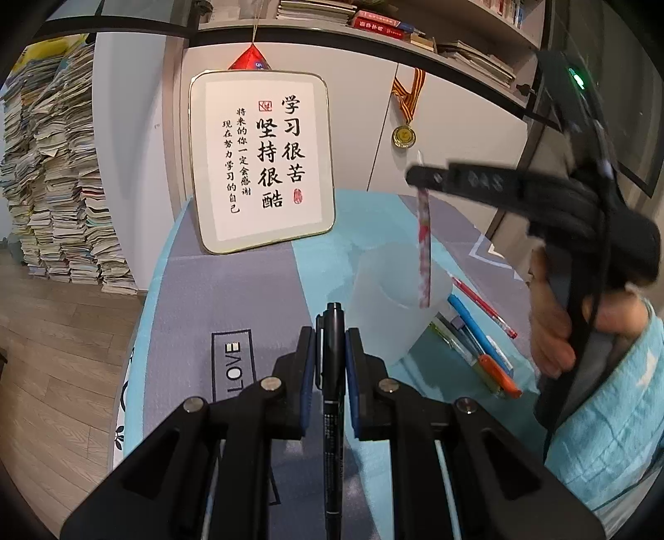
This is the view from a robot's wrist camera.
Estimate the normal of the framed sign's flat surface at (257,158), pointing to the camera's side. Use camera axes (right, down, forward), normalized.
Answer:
x=0.51, y=0.26, z=-0.82
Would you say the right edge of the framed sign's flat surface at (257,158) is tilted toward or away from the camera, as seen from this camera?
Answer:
Away from the camera
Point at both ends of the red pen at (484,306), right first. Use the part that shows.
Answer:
(515,337) and (450,275)
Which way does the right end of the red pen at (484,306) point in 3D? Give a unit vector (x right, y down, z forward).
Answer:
x=0.58, y=0.62, z=-0.53
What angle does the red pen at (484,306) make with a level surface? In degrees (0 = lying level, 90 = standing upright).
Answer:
1 degree
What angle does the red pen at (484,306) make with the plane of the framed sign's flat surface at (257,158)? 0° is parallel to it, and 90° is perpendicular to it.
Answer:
63 degrees
